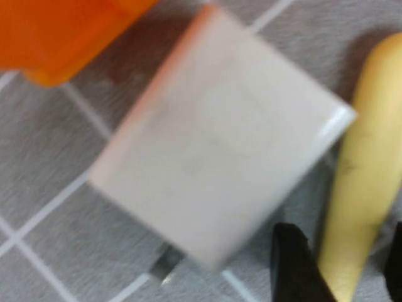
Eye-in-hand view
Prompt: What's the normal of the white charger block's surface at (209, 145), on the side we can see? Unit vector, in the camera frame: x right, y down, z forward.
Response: x=-0.05, y=0.15, z=-0.99

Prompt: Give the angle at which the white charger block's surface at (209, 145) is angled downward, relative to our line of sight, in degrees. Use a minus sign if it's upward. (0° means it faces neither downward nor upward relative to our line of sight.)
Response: 8

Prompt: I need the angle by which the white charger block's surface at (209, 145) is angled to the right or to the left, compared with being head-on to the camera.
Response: 1 degree left

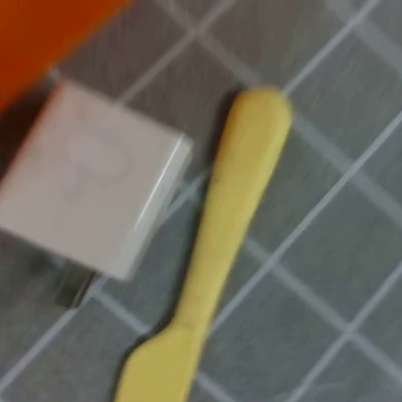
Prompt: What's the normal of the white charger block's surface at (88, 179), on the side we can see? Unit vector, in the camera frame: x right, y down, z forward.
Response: x=0.07, y=-0.21, z=-0.97

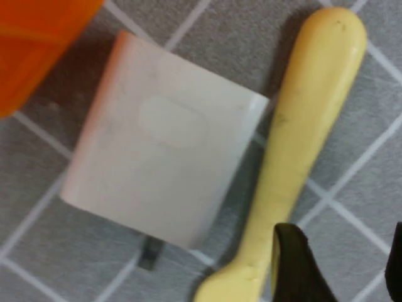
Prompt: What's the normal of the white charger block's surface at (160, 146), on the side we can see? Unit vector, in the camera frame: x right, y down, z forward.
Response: x=0.07, y=0.19, z=-0.98

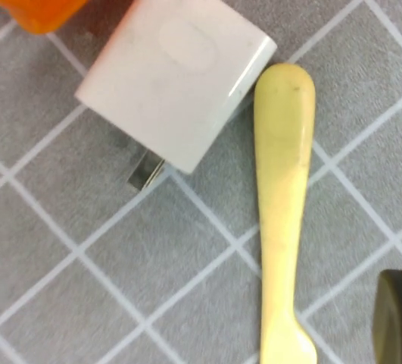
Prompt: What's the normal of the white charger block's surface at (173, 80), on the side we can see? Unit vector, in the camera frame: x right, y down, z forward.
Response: x=-0.05, y=0.08, z=-1.00

